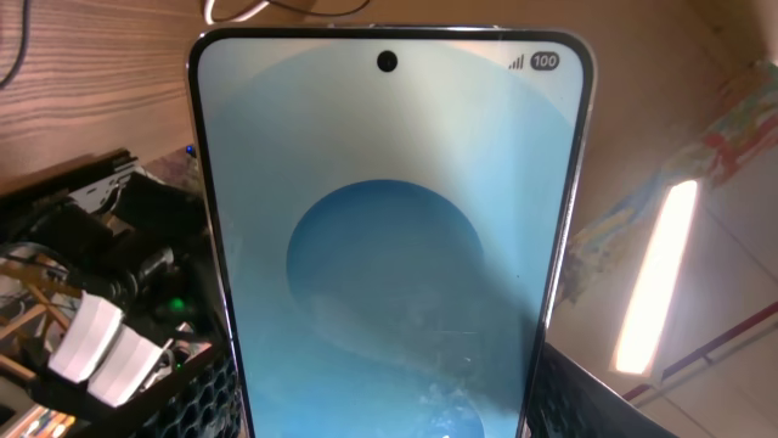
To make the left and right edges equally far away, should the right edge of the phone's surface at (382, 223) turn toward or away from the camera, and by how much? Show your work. Normal (right, down, forward): [-0.01, 0.33, -0.95]
Result: turn it away from the camera by 1 deg
